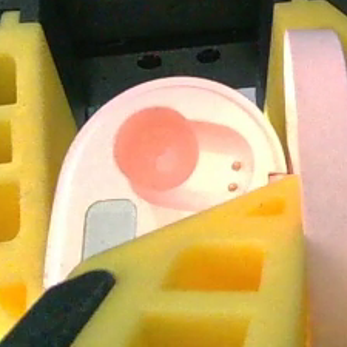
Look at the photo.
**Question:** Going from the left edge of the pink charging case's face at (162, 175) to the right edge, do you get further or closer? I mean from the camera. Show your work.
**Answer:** Normal (right, down, forward): [-0.18, -0.12, -0.98]
Result: Closer

